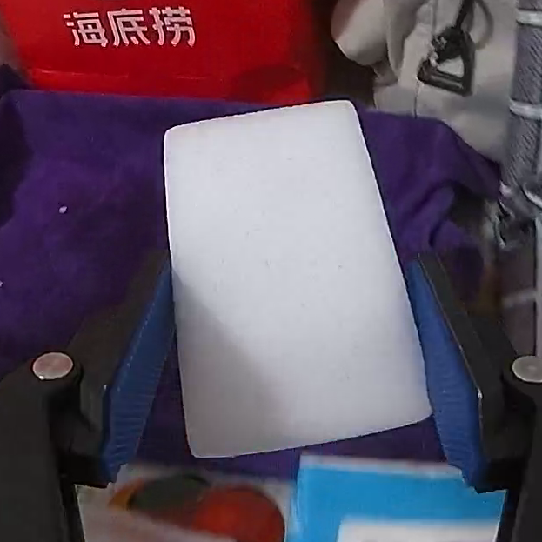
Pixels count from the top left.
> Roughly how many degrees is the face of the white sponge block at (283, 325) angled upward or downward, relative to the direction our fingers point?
upward by 39 deg
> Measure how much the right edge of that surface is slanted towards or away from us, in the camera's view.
towards us by 6 deg
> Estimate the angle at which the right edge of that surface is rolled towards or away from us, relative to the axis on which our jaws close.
towards us by 5 deg
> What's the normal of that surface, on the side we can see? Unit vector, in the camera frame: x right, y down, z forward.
(-0.13, -0.16, -0.98)
